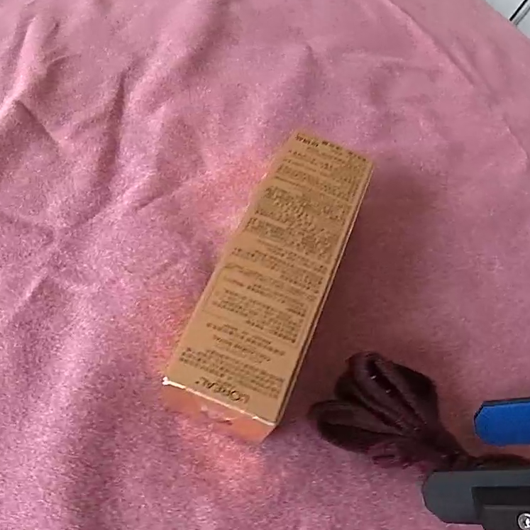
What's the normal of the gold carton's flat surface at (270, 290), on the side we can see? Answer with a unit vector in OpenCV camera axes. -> [0.16, -0.52, -0.84]
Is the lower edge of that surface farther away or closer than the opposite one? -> Closer.
